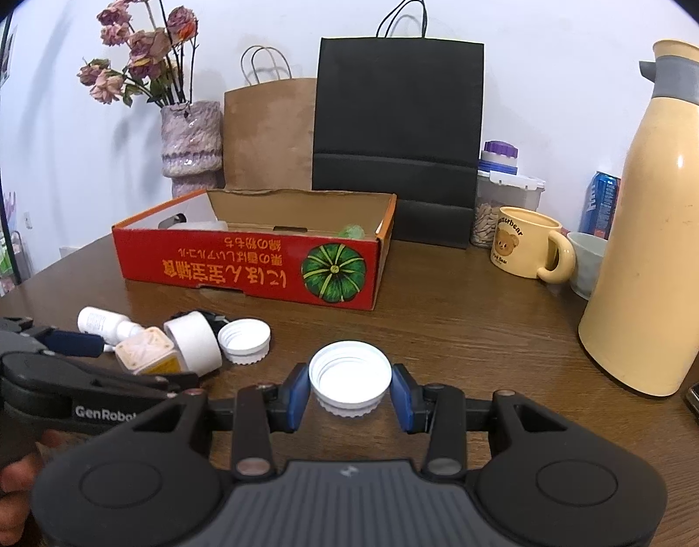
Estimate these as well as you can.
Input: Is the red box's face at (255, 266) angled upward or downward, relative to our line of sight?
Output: down
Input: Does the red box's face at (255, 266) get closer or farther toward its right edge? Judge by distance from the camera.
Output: closer
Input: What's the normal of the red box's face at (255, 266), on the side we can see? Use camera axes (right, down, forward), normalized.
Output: [-0.18, 0.45, -0.87]
